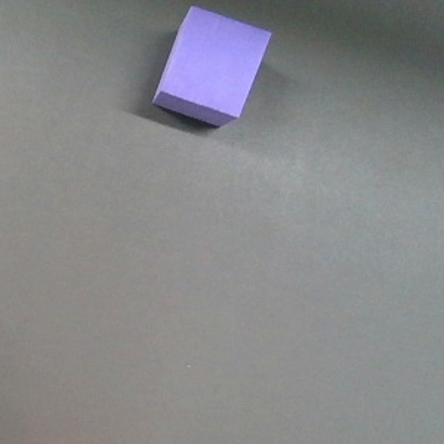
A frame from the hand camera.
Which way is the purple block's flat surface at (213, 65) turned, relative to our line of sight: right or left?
right
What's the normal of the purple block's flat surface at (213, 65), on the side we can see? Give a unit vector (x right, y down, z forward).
[0.18, 0.05, -0.98]
